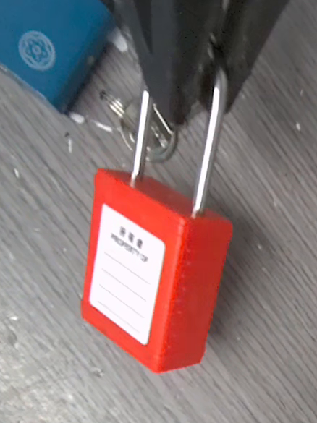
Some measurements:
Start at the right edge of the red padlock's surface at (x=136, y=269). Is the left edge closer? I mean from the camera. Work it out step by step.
Normal (right, down, forward): (-0.63, -0.07, -0.77)
Result: Nope.

